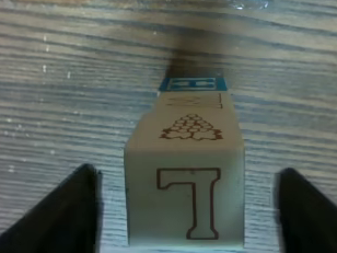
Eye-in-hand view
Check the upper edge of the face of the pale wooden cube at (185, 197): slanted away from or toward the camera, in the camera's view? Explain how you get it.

Normal (right, down, forward): (-0.11, 0.18, -0.98)
Result: toward

